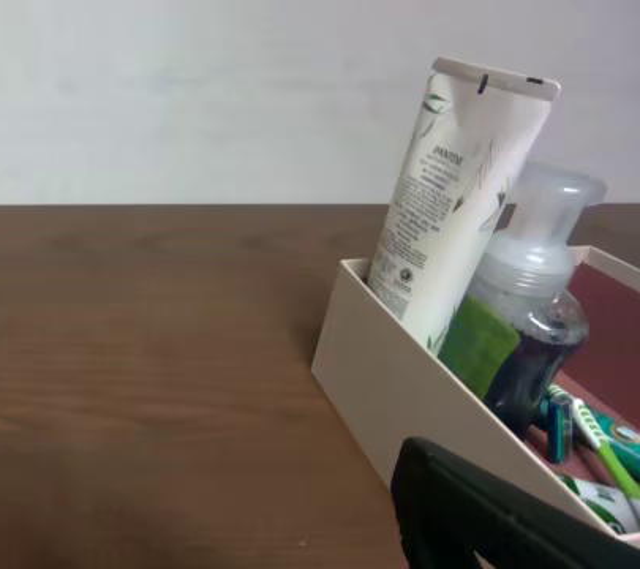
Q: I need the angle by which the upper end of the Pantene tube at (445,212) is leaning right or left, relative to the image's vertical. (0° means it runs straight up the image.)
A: 21 deg right
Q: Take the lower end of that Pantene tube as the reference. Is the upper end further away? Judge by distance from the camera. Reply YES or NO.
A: NO
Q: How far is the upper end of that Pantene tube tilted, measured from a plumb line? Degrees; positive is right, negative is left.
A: 1
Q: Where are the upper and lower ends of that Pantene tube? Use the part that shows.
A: (501,64) and (395,340)
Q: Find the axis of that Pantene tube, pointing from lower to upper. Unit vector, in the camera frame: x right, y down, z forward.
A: (0.25, -0.89, -0.38)
